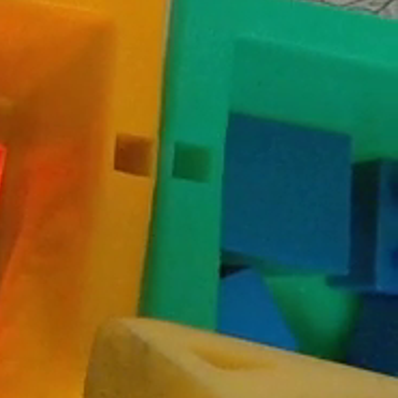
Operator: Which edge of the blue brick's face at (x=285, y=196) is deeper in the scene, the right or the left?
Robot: right
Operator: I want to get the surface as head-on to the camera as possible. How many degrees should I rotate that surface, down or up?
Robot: turn it 6 degrees down
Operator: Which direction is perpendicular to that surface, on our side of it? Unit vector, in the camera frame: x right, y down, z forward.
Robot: x=0.42, y=-0.09, z=-0.90
